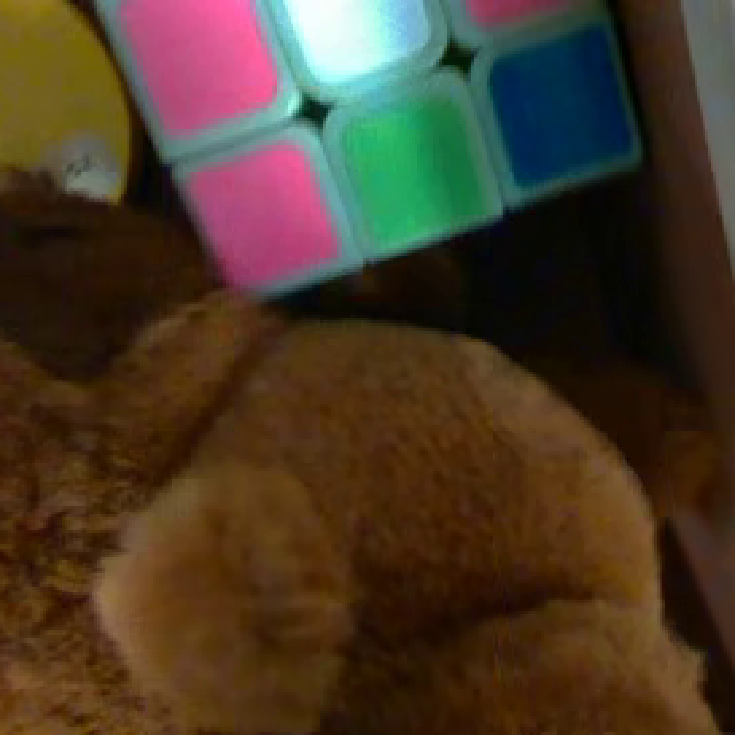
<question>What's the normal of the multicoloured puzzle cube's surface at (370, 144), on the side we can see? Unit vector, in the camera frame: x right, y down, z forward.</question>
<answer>x=-0.10, y=0.25, z=-0.96</answer>
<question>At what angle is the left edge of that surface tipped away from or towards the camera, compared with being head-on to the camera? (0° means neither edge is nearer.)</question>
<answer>6° away from the camera</answer>
